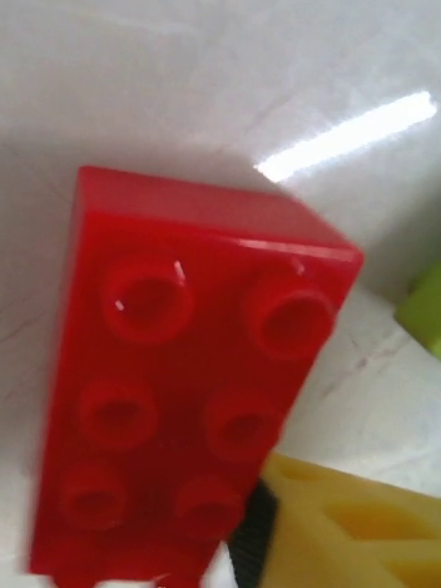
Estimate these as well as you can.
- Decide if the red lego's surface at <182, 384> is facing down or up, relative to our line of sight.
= down
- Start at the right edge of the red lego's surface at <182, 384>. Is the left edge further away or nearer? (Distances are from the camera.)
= nearer
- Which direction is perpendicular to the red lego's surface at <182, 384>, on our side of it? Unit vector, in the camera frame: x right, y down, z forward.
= x=0.26, y=0.46, z=-0.85
